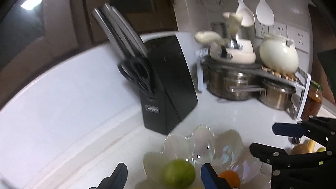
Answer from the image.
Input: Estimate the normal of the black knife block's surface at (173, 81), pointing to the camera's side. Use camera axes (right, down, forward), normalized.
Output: (0.78, 0.16, -0.61)
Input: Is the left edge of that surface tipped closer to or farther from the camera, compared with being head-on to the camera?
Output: closer to the camera
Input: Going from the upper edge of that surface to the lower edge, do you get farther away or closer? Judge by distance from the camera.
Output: farther away
